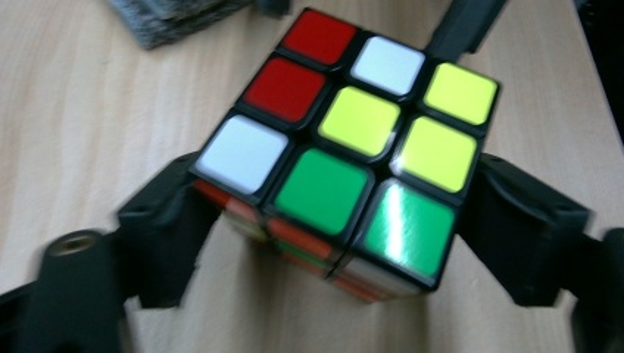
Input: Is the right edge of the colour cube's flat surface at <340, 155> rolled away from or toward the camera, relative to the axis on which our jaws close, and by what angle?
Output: away by 2°
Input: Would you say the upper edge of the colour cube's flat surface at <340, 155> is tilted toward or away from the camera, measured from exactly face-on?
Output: away
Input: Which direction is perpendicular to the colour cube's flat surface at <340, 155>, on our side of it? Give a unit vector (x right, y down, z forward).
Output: [0.03, -0.34, -0.94]
